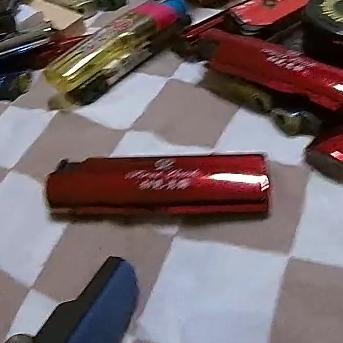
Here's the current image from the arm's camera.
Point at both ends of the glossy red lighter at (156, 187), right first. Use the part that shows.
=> (269, 181) and (45, 191)
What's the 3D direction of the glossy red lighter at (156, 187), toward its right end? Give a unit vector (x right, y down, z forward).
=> [0.98, -0.05, -0.19]
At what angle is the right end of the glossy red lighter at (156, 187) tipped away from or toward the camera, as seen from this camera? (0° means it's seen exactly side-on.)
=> 14° toward the camera
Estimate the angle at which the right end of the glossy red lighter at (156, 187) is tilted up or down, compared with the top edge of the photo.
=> 3° up
